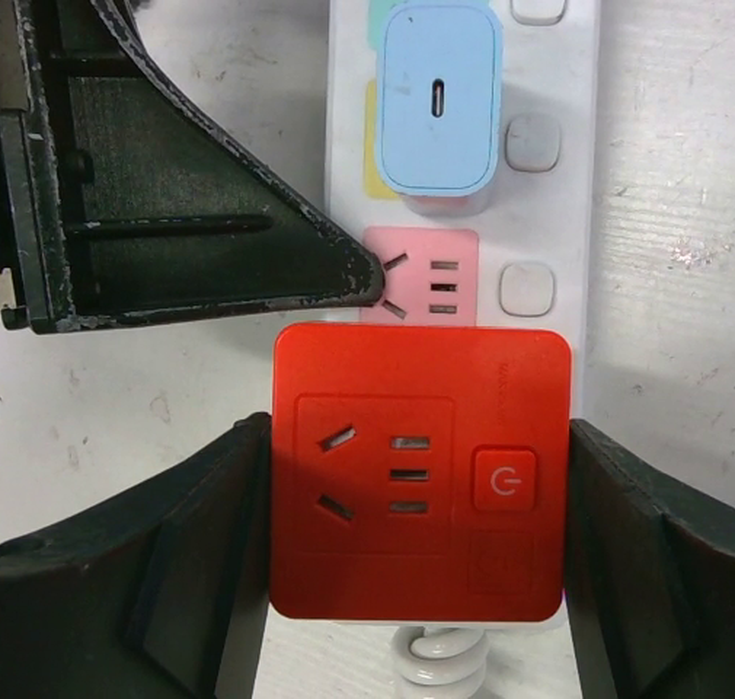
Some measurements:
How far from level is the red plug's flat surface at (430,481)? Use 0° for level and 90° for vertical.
21 degrees
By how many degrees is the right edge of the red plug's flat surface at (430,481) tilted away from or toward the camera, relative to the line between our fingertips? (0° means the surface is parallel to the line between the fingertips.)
0 degrees
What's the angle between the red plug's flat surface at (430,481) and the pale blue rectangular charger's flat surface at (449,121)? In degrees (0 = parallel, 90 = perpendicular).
10 degrees
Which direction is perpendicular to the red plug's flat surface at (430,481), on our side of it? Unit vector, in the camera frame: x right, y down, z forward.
(-0.09, 0.00, -1.00)
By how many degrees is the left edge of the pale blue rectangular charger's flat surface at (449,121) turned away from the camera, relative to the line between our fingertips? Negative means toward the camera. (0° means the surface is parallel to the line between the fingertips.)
9
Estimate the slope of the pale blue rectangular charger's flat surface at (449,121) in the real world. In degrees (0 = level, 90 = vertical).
11 degrees
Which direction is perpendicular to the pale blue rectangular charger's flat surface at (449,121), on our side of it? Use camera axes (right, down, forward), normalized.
(-0.25, 0.06, -0.97)
